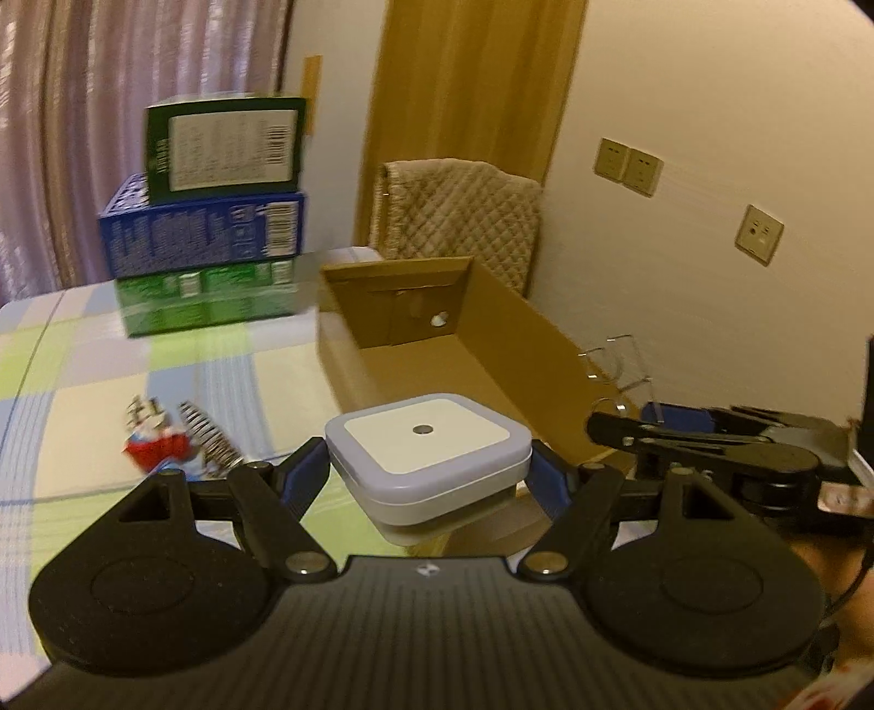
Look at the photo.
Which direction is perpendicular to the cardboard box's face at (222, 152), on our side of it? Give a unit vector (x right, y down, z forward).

[0.46, 0.61, -0.64]

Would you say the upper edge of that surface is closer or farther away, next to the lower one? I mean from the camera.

closer

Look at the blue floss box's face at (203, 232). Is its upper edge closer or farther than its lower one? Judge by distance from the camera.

closer

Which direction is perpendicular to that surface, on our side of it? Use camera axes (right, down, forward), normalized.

[0.46, 0.61, -0.65]

